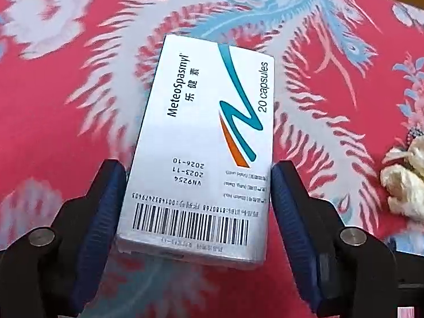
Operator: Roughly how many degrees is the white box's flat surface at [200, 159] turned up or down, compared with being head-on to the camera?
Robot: 22 deg up.
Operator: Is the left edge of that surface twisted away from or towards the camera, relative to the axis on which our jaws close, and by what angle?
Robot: 7 deg towards.
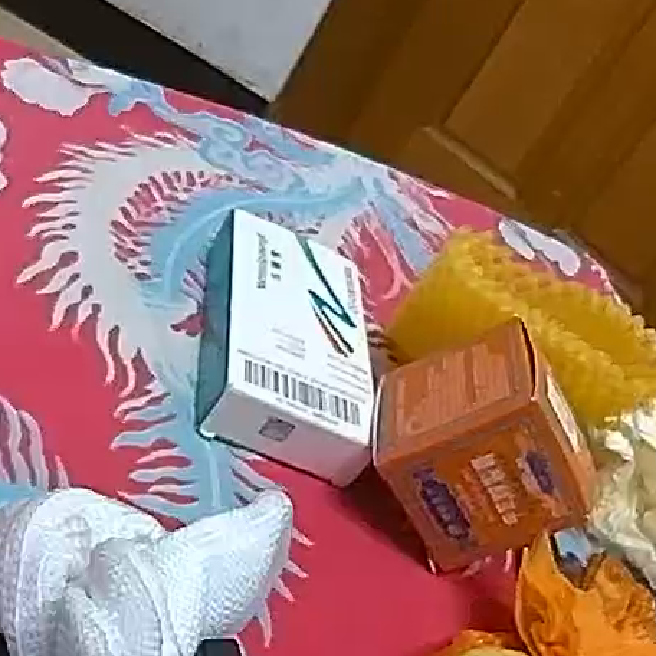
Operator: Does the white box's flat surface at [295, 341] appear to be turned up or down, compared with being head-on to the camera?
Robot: Up.
